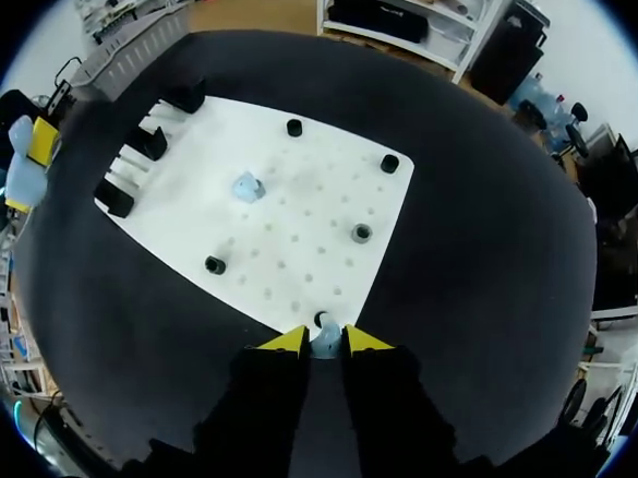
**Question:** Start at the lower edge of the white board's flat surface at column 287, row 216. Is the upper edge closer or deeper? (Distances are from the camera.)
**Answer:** deeper

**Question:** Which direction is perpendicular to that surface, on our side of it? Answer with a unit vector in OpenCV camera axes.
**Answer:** (0.00, -0.23, -0.97)

